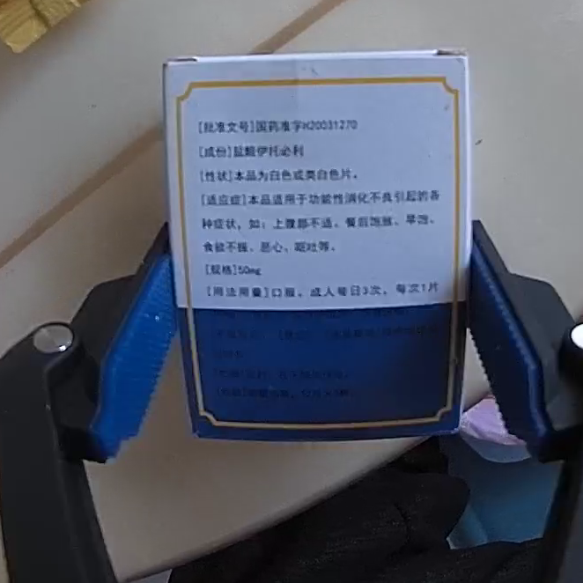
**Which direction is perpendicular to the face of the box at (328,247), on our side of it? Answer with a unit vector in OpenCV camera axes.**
x=-0.04, y=0.33, z=-0.94

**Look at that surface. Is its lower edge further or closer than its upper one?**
Further.

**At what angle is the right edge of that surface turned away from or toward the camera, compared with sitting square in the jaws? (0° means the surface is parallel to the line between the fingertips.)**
0°.

